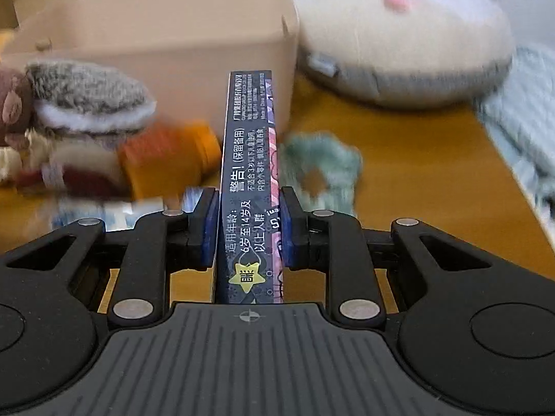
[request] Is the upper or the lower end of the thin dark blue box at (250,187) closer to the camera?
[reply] Lower
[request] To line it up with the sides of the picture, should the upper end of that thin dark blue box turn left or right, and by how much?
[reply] 0 deg
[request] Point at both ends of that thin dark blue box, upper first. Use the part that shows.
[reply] (251,70) and (250,304)
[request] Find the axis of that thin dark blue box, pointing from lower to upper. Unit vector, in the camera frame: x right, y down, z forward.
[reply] (-0.04, -0.81, 0.58)
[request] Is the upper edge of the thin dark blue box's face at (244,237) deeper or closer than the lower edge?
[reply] Deeper
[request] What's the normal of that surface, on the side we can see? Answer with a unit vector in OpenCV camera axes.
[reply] (-0.02, -0.61, -0.79)
